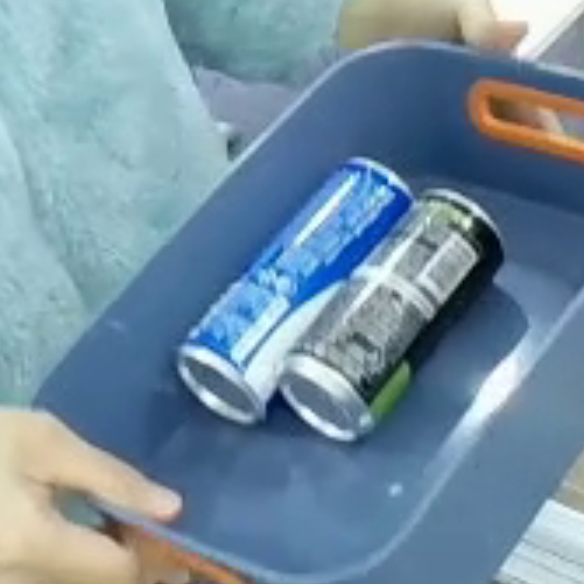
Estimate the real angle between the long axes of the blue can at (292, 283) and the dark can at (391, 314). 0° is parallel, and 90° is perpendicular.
3 degrees.
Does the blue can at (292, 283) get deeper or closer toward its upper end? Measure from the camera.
Deeper.
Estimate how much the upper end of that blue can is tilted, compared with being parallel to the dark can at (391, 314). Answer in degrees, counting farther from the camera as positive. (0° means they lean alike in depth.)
-2
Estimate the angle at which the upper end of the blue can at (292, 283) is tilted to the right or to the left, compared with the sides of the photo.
39 degrees to the right.
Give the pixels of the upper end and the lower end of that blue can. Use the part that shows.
(387, 168) and (200, 401)
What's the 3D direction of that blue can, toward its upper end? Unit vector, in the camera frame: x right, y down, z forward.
x=0.58, y=-0.74, z=0.35
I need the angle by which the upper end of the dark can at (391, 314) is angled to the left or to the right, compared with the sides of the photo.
39 degrees to the right.
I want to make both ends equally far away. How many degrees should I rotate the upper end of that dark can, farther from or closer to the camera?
Turn it 25 degrees closer to the camera.
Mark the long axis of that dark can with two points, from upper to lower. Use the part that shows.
(478, 208) and (305, 421)
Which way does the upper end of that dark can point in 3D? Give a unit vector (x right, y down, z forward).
x=0.59, y=-0.71, z=0.39
